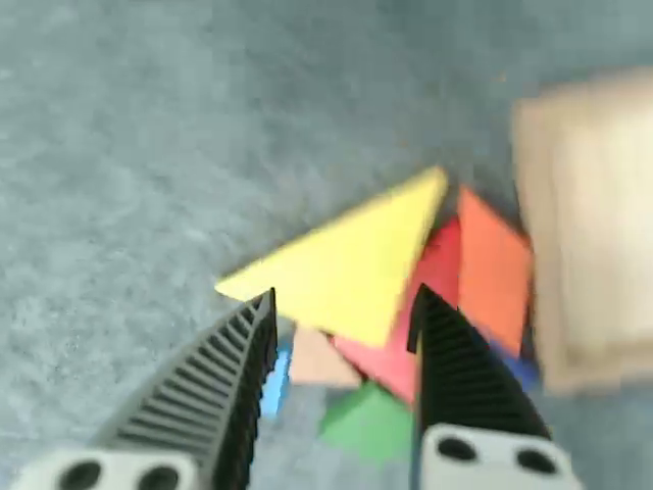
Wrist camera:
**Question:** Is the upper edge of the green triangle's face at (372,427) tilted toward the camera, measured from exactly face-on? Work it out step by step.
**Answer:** Normal (right, down, forward): x=0.02, y=0.53, z=-0.85
Result: Yes.

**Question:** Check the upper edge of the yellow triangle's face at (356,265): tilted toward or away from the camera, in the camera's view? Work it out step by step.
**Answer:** Normal (right, down, forward): x=-0.05, y=0.23, z=-0.97
Result: Toward the camera.

